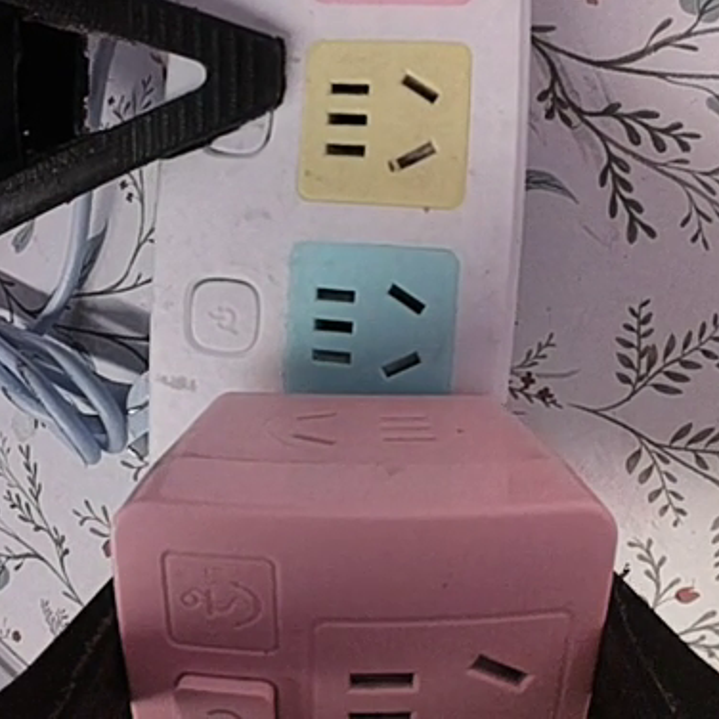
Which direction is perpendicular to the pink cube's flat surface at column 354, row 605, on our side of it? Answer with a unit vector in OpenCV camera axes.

[0.00, 0.15, -0.99]

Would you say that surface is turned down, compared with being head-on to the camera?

Yes

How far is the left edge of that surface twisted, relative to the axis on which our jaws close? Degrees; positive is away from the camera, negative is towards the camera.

0

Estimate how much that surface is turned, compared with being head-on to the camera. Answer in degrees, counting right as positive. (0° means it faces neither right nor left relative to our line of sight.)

-1

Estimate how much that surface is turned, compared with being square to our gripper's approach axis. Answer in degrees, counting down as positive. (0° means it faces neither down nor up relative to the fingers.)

-25

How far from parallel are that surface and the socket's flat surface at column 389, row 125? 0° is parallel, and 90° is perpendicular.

10 deg

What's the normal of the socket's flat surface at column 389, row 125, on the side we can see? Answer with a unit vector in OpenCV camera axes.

[-0.16, 0.21, -0.97]

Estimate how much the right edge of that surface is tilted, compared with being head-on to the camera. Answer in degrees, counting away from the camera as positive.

-7

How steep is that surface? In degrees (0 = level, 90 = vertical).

17 deg

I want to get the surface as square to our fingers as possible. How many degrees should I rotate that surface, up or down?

Turn it 22 deg down

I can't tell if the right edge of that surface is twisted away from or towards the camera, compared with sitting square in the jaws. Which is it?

Towards the camera

